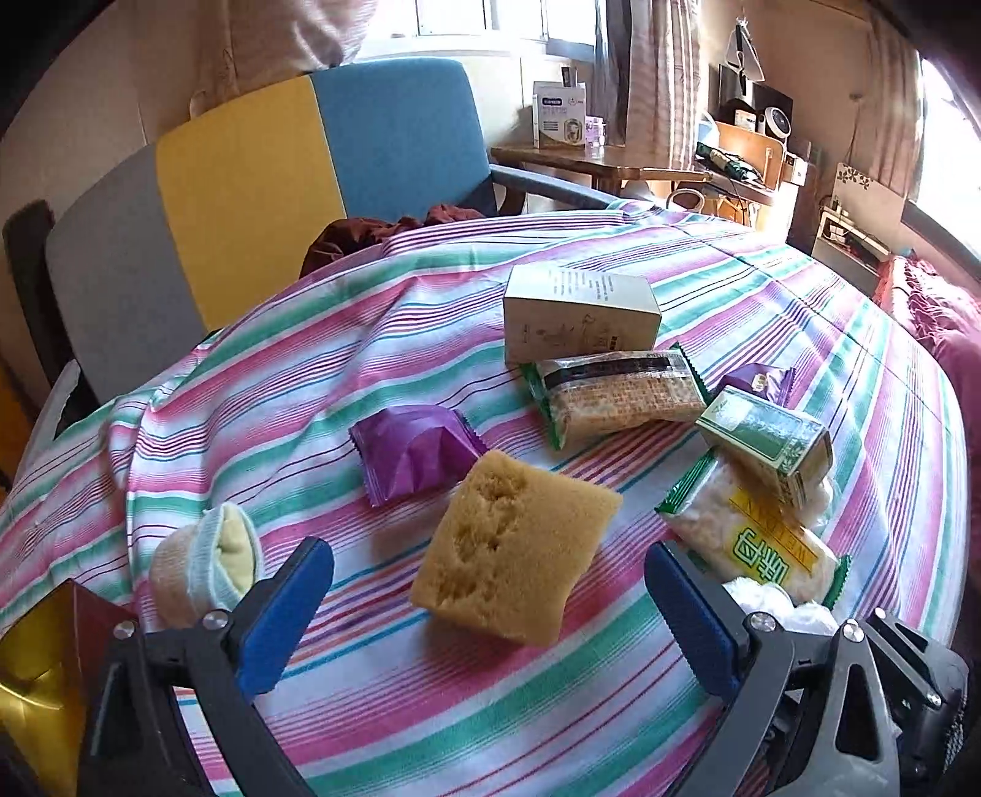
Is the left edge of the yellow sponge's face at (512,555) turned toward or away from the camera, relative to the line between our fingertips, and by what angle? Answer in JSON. {"direction": "away", "degrees": 12}
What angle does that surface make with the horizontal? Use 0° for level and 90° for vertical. 12°
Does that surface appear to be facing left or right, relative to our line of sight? left
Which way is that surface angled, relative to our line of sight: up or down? up
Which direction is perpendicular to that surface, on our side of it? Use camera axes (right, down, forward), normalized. (-0.19, -0.60, -0.78)
